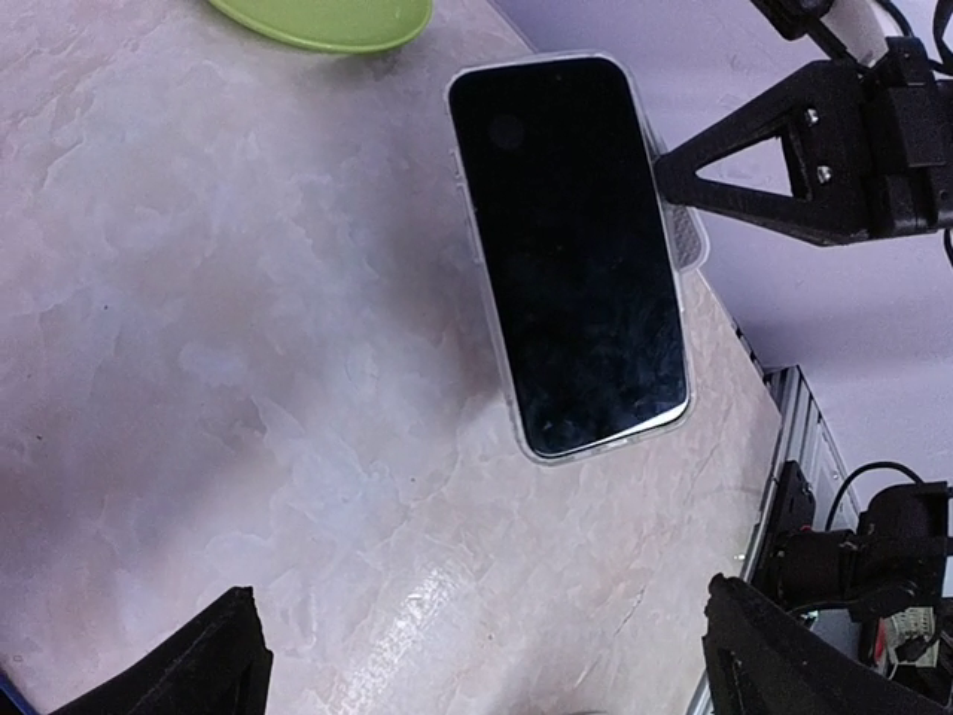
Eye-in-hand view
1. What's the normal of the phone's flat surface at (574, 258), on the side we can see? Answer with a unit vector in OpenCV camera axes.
[0.13, 0.16, -0.98]
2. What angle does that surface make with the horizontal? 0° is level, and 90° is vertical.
37 degrees
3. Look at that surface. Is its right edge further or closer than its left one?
further
